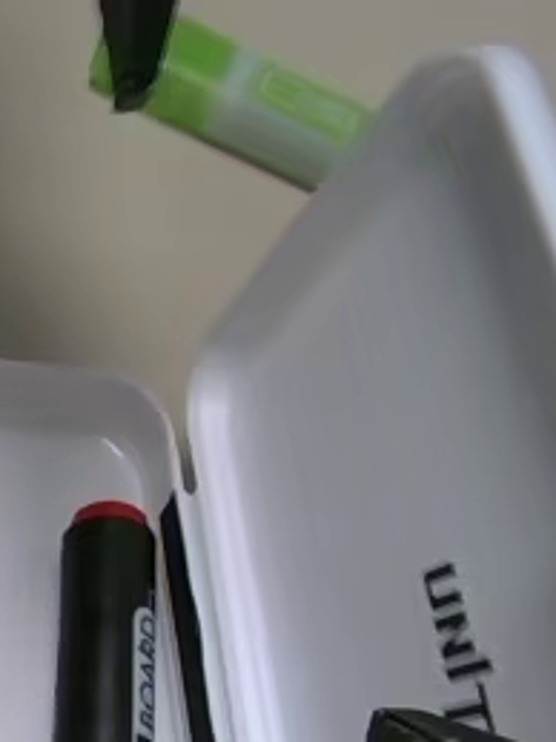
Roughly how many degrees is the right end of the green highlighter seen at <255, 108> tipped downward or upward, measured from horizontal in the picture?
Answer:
26 degrees down
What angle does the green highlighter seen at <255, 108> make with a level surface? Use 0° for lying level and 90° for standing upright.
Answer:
3 degrees
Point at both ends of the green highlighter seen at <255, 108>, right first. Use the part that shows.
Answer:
<352, 156> and <158, 61>
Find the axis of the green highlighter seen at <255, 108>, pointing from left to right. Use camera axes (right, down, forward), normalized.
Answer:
(0.88, 0.45, 0.14)
